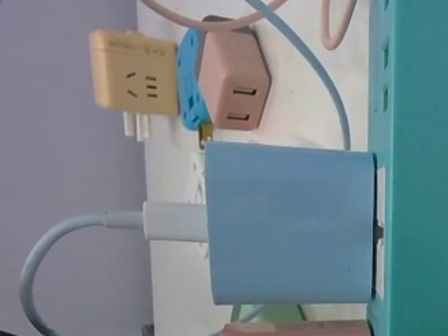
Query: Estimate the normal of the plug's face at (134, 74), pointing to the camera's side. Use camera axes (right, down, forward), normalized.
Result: [0.20, 0.17, -0.96]
